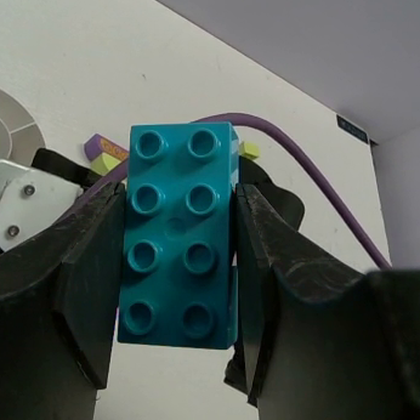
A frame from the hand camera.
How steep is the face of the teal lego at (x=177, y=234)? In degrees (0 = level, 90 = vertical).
48 degrees
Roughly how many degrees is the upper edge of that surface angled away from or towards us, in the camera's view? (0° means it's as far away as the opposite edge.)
8 degrees away
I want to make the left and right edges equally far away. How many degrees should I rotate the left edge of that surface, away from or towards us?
turn it 11 degrees towards us
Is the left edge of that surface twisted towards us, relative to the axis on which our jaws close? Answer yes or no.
no
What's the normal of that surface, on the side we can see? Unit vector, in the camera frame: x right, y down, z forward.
(-0.13, -0.18, -0.97)
